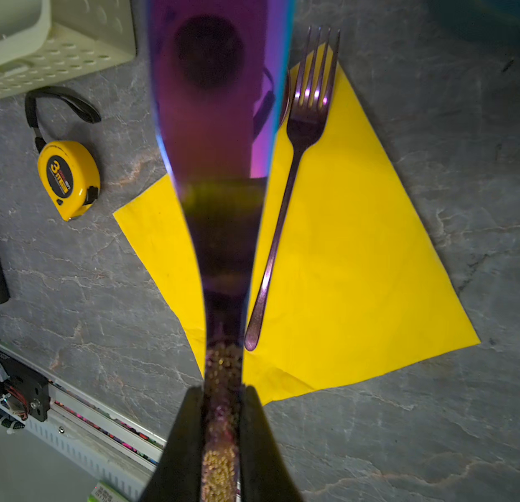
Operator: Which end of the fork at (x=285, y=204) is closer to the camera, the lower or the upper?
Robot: Upper
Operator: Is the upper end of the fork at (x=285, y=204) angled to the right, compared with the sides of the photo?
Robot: Yes
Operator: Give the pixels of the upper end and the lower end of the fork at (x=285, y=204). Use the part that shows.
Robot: (x=330, y=27) and (x=248, y=350)
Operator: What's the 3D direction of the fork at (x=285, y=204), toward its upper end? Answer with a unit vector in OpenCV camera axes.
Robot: (0.23, -0.91, -0.36)
